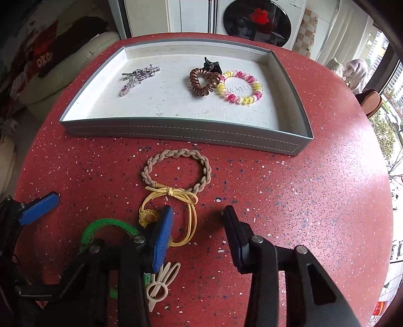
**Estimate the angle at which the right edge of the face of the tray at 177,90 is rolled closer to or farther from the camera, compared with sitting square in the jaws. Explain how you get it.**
Normal (right, down, forward): (0.01, -0.43, -0.90)
Line between the fingertips: (1.00, 0.00, 0.03)
Result: Closer to the camera by 1°

